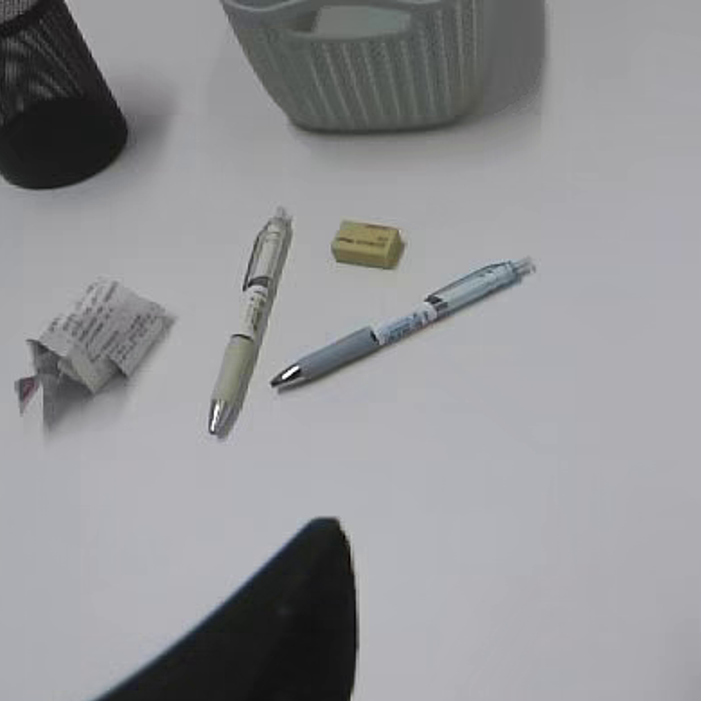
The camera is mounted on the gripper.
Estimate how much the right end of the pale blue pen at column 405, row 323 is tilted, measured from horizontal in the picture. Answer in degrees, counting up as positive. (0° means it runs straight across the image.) 27
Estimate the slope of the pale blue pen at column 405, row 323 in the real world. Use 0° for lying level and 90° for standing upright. 0 degrees
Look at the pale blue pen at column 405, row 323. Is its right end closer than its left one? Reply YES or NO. NO
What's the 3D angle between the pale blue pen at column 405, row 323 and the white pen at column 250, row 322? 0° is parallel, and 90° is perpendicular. 55 degrees
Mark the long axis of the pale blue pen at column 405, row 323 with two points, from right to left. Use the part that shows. column 531, row 259 and column 274, row 388
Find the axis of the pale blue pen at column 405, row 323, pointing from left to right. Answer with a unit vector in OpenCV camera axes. [0.88, -0.46, 0.12]
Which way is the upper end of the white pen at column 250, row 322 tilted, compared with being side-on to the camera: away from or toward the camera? Away
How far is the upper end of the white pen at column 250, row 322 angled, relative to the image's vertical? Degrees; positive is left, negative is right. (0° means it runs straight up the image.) -16
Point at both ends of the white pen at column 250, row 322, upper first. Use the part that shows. column 283, row 208 and column 216, row 436
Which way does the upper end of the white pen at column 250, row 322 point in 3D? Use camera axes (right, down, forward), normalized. [0.16, -0.79, 0.59]
